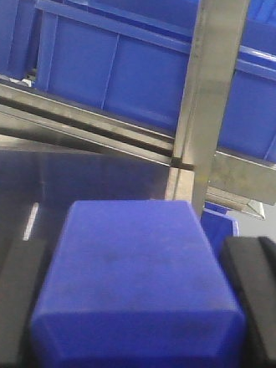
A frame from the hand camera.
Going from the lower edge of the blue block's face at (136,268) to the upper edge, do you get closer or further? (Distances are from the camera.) Further
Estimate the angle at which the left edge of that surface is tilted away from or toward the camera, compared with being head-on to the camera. 1 degree away
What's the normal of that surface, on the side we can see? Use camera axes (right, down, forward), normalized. (-0.01, -0.91, -0.41)
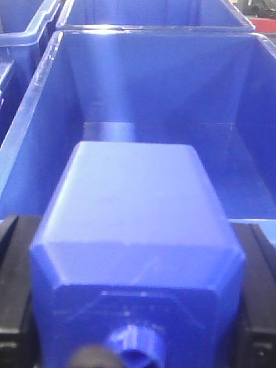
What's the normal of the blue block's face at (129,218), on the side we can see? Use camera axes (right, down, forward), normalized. (0.02, -0.85, -0.52)
